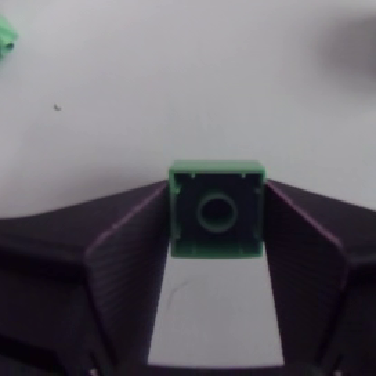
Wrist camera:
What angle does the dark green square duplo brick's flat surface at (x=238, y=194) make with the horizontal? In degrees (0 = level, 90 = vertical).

5°.

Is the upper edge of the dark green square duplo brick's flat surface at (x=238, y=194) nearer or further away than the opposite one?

Nearer.

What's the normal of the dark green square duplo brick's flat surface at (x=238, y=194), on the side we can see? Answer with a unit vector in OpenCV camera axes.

(-0.09, 0.27, -0.96)

